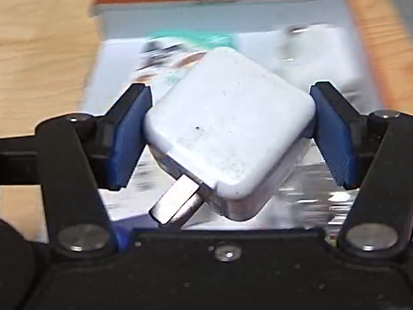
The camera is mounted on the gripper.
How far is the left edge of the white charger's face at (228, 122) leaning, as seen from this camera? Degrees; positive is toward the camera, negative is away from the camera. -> -1
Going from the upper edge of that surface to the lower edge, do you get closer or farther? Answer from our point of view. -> closer
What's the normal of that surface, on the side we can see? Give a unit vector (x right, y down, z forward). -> x=-0.04, y=-0.50, z=-0.86
